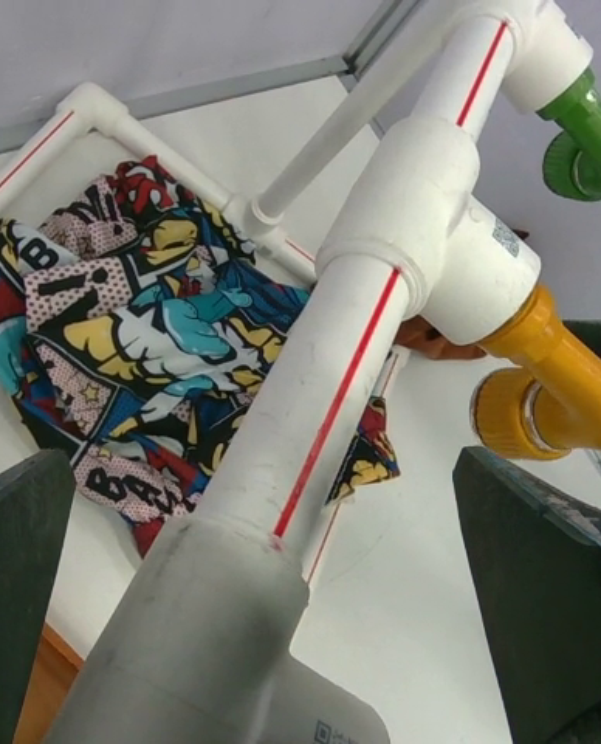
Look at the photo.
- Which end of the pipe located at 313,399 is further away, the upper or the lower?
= The upper end
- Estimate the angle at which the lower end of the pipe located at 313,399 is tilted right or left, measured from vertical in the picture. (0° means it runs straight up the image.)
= Left by 24°
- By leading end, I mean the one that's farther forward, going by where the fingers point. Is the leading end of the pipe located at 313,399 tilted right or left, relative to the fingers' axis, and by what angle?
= Right by 22°
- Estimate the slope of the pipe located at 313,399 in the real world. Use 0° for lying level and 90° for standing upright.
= 3°
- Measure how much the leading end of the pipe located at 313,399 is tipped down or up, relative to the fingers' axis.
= Up by 1°
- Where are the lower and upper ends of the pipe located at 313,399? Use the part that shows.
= 251,540 and 374,257
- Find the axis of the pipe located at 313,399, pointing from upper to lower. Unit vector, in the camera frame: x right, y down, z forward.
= [-0.34, 0.72, -0.60]
